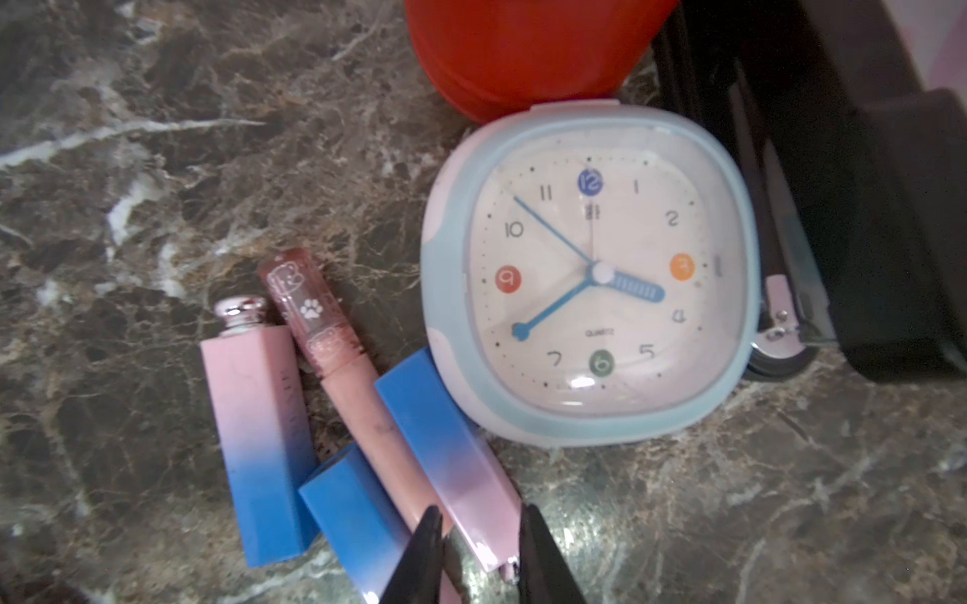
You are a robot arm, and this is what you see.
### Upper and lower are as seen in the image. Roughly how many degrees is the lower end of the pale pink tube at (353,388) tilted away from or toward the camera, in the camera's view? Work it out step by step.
Ends: lower (426,525); upper (280,252)
Axis, upper to lower (right, down, forward): [0.50, 0.86, -0.01]
Result: 0 deg

